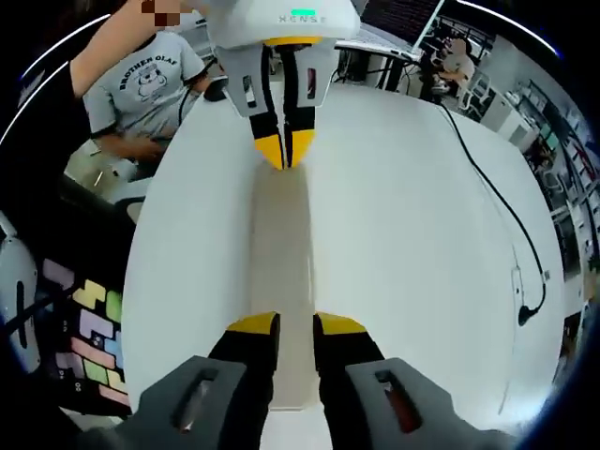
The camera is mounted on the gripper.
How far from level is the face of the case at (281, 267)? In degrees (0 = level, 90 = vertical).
1°.
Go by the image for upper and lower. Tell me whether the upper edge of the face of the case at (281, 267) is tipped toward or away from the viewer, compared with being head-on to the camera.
Away.
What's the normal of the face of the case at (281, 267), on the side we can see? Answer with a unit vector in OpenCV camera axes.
x=0.01, y=-0.43, z=-0.90
